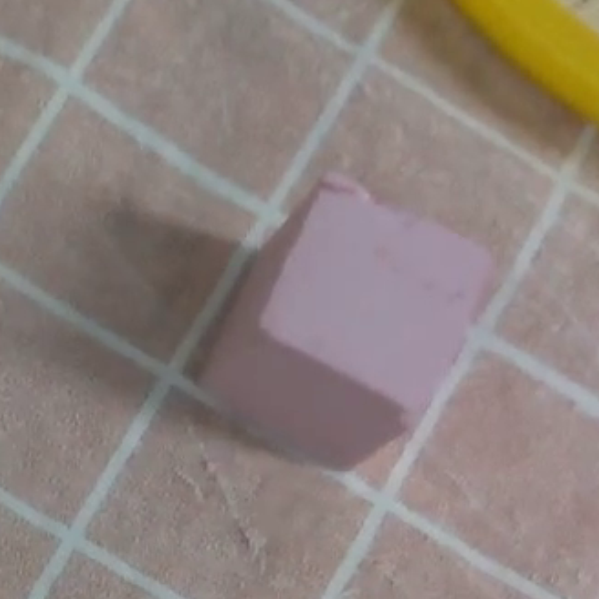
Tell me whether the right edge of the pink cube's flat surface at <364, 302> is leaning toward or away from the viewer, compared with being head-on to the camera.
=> away
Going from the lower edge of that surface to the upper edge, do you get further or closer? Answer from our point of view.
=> further
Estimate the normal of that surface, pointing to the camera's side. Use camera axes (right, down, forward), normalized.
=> (0.38, -0.39, -0.84)
